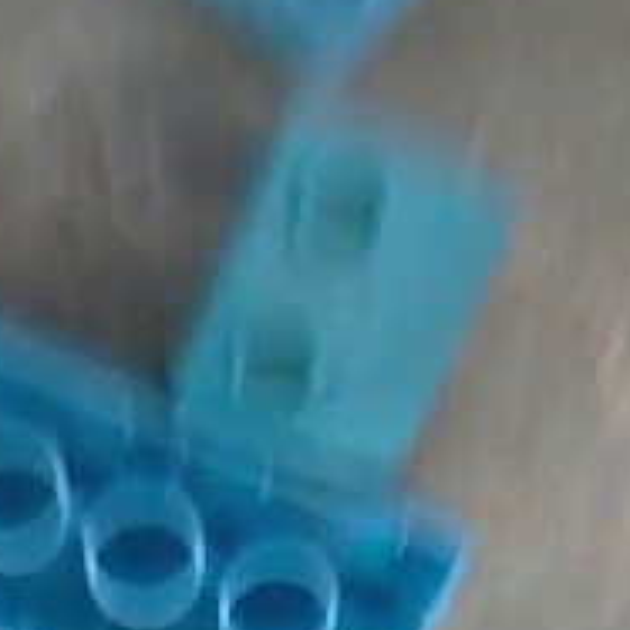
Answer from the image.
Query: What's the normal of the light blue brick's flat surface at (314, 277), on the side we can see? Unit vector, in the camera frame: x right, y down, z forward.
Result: [0.14, 0.12, -0.98]
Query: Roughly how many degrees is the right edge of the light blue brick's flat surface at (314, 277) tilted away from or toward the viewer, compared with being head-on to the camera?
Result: away by 8 degrees
